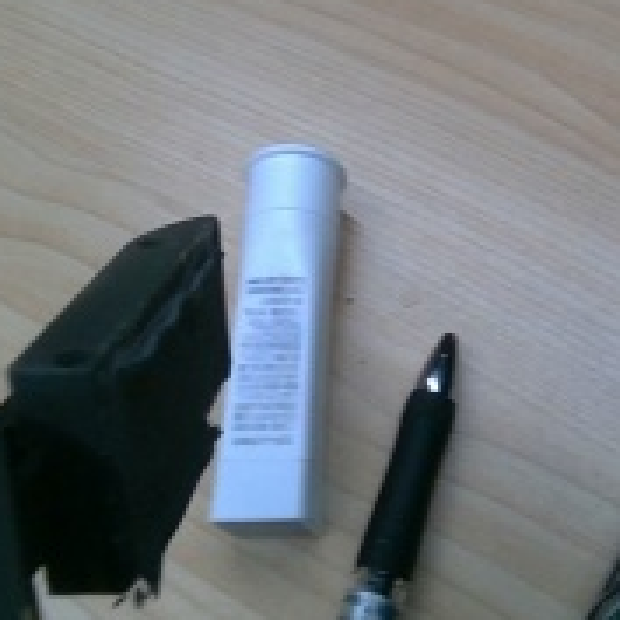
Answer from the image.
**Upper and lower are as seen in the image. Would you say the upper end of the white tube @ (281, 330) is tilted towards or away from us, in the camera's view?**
Away from us.

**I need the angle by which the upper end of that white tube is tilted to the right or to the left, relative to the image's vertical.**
To the right by 5°.

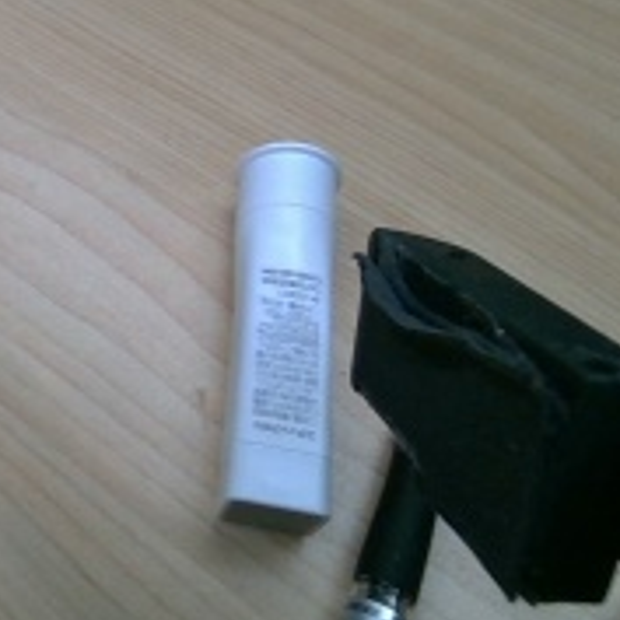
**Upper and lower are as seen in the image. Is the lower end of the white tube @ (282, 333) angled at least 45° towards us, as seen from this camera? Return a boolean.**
False

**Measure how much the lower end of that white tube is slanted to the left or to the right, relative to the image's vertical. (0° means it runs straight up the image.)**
To the left by 2°.

